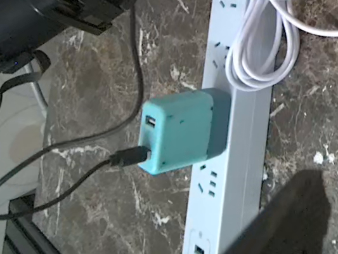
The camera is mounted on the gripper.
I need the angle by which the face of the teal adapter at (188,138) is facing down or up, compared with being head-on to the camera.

19° down.

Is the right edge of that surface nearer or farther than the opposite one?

Farther.

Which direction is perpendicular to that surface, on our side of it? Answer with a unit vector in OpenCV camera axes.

(0.47, 0.27, -0.84)

